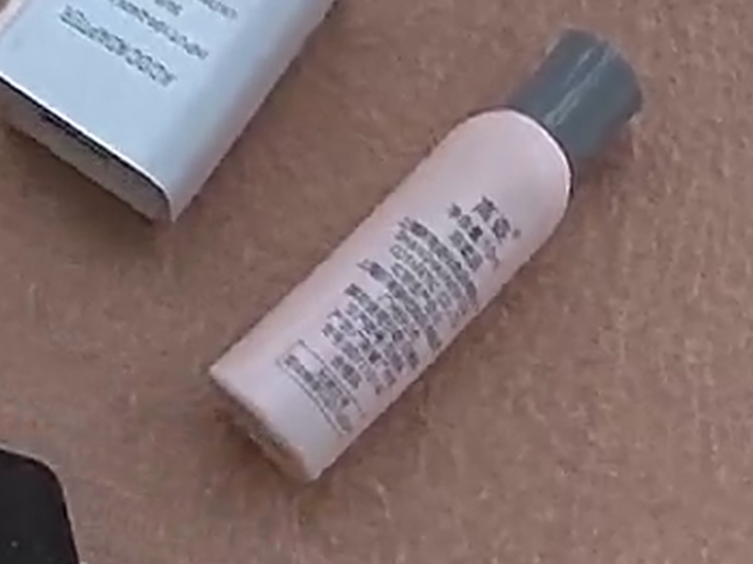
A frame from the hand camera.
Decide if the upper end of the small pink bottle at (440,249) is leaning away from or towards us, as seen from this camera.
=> away from us
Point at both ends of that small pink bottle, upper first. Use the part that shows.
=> (617,51) and (251,436)
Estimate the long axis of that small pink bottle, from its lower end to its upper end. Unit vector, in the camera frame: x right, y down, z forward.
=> (0.67, -0.66, 0.33)
